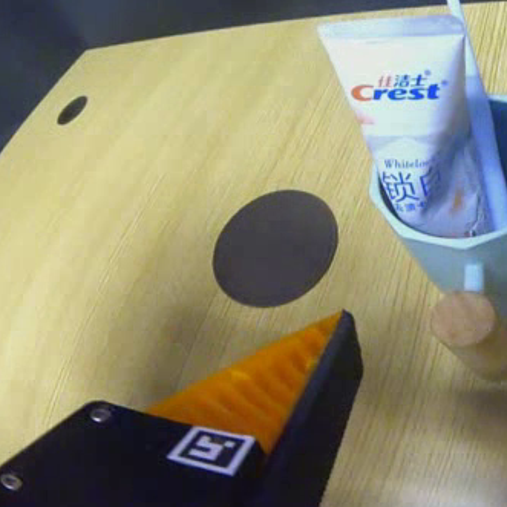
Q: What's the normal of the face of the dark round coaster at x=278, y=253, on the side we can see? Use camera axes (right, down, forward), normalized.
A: [-0.54, -0.41, -0.73]
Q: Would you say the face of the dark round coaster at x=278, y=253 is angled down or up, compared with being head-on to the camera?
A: Up
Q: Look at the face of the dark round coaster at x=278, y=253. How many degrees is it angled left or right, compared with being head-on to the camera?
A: 34 deg left
